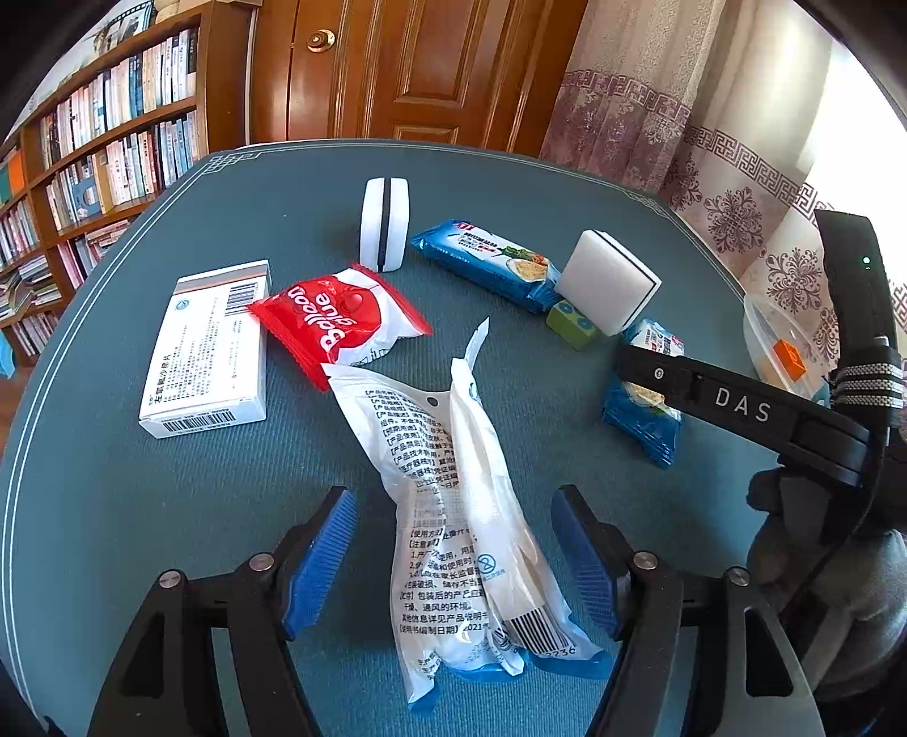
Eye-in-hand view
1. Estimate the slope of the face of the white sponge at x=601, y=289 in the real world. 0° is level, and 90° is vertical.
82 degrees
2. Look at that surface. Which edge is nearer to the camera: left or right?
the right edge
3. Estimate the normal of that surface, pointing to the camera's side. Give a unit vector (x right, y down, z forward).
(-0.77, 0.28, -0.58)
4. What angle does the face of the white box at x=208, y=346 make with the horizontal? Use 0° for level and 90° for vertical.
1 degree
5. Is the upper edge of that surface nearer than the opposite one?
no
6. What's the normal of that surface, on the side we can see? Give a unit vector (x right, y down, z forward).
(0.19, -0.62, -0.76)
